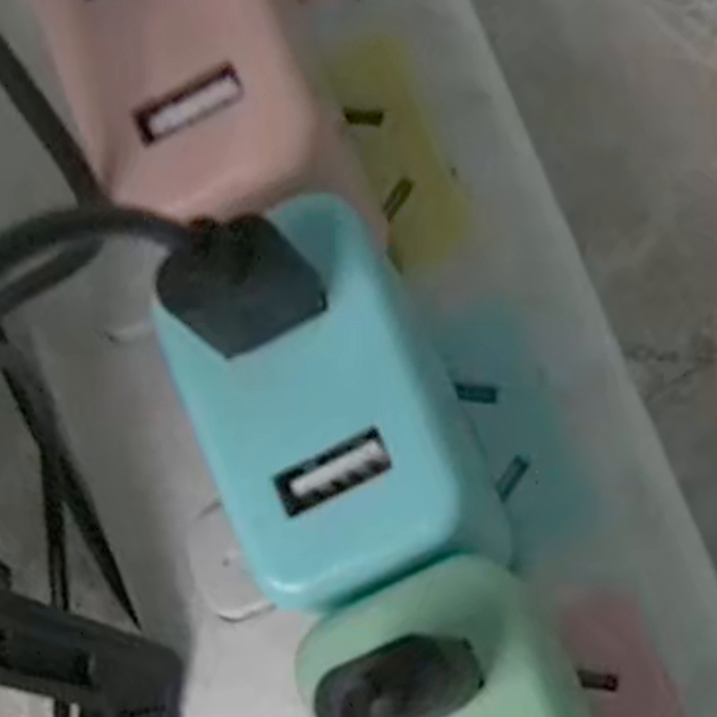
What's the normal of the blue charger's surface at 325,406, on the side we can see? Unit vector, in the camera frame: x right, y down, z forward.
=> (-0.16, -0.24, -0.96)
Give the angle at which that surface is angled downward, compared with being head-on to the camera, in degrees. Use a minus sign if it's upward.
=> -12
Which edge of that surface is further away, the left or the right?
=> left
